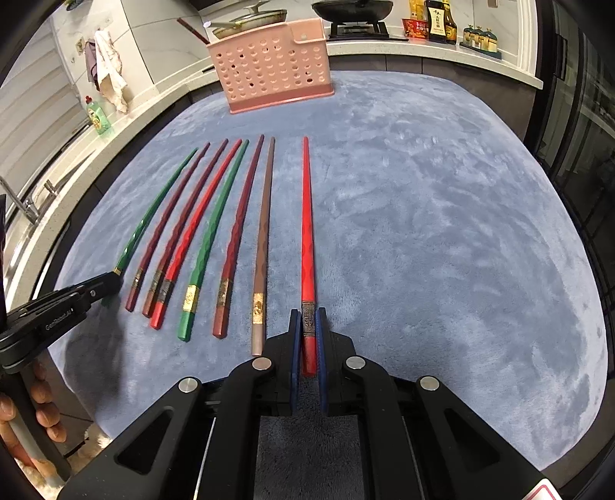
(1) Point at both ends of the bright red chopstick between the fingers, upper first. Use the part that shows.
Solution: x=305, y=136 and x=310, y=377
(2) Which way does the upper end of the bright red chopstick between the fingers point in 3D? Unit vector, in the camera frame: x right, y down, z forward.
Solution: [-0.01, -0.77, 0.64]
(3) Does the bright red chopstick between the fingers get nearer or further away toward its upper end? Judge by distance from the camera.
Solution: further away
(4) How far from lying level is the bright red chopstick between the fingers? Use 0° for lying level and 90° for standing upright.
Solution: 4°
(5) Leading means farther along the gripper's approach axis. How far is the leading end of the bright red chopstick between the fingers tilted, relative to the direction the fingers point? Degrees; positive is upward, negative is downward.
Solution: 38
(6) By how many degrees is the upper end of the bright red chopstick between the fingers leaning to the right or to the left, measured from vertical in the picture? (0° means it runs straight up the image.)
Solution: to the left by 1°
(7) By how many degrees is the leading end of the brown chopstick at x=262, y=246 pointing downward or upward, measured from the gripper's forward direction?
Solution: upward by 41°
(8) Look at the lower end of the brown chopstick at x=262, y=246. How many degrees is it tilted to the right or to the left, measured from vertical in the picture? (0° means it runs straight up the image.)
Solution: to the left by 4°
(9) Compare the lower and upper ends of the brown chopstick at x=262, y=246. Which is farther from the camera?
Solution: the upper end
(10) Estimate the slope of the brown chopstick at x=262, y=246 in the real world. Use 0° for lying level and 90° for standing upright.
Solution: 1°
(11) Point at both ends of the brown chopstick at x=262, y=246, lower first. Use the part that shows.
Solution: x=258, y=356 and x=273, y=137
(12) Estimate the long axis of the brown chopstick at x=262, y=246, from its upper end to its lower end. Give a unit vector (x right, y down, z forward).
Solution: [0.06, 0.80, -0.59]
